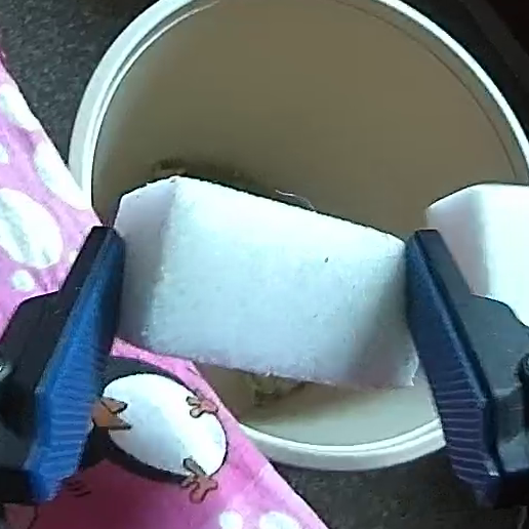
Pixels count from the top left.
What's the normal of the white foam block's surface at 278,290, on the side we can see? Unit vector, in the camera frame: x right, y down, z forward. [0.27, 0.09, -0.96]
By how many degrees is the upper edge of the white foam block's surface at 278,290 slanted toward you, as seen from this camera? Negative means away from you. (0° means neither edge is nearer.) 8
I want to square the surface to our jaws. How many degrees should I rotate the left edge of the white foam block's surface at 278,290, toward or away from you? Turn it 15 degrees away from me
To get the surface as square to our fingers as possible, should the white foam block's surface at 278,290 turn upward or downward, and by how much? Turn it 25 degrees downward
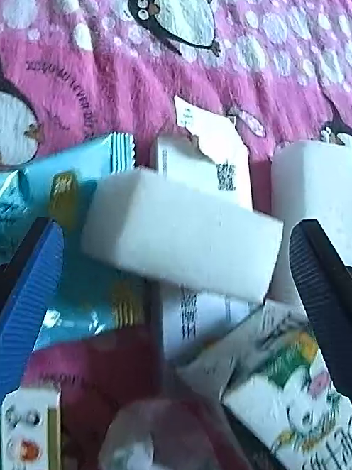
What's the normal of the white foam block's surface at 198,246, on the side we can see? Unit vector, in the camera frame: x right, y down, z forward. [0.58, -0.05, -0.81]
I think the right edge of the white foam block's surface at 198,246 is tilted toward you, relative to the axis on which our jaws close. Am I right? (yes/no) No
